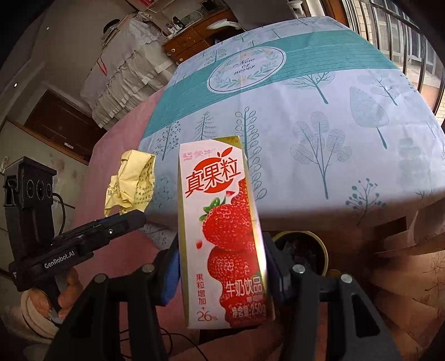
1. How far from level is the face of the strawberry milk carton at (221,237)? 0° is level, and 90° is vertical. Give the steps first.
Normal (right, down, forward): x=-0.08, y=-0.51, z=-0.86
Up: x=-0.51, y=-0.38, z=-0.77
Result: 27 degrees
